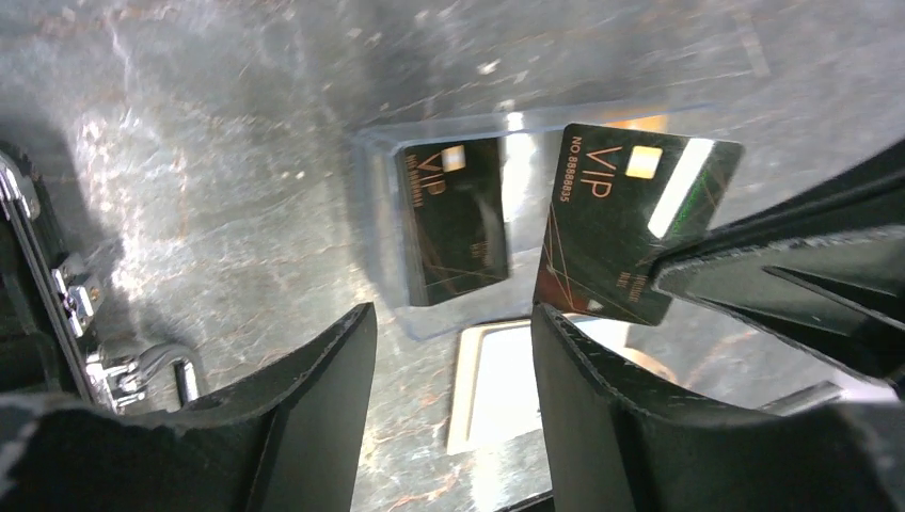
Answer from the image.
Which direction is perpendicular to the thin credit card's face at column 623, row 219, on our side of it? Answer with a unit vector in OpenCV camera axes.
x=-0.23, y=0.57, z=-0.79
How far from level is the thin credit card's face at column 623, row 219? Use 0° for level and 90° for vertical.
42°
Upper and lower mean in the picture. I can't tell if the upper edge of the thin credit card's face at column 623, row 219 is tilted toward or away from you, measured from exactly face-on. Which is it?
Toward me
